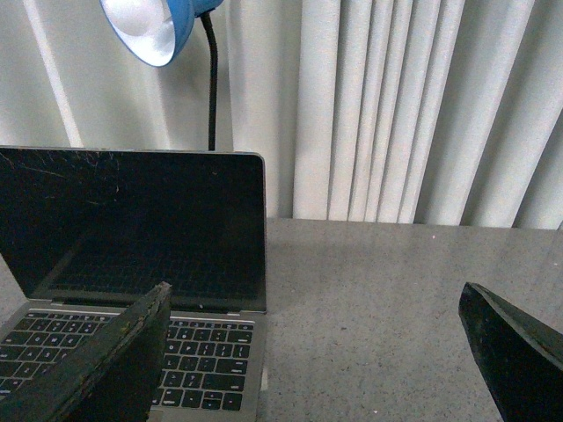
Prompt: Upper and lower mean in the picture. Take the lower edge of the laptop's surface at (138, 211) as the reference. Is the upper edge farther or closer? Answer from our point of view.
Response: closer

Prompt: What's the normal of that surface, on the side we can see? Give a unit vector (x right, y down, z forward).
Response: [-0.05, 0.58, -0.82]

